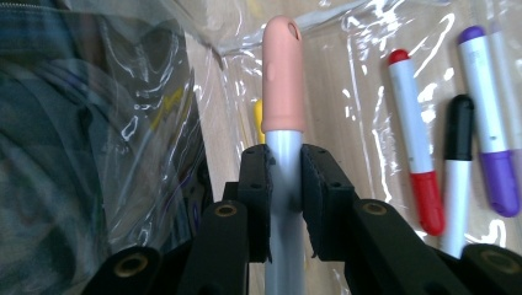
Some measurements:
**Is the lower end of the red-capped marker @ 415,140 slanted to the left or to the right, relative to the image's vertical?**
right

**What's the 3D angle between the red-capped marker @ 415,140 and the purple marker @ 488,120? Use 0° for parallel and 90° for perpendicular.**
1 degree

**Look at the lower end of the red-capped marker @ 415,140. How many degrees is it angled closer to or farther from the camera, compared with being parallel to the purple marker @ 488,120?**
farther by 1 degree

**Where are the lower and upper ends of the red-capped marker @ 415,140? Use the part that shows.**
435,235 and 396,50

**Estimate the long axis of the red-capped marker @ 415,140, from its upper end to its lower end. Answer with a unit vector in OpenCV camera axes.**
[0.20, 0.98, -0.02]

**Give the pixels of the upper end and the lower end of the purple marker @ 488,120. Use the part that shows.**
469,27 and 509,216

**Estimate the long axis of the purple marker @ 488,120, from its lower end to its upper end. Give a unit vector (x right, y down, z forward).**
[-0.18, -0.98, 0.03]

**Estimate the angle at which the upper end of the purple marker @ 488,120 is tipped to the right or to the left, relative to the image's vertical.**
left by 12 degrees

